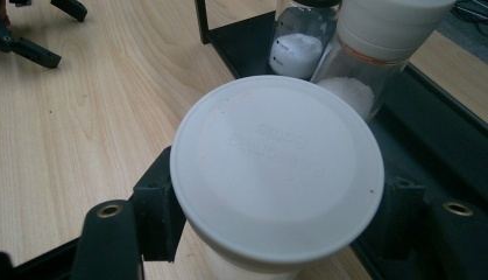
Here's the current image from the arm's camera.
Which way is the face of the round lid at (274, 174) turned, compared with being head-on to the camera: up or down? Up
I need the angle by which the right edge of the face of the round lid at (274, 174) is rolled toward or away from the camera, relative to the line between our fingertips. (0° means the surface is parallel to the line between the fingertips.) 0 deg
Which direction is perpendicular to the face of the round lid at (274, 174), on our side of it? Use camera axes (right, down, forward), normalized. [0.02, -0.52, -0.85]
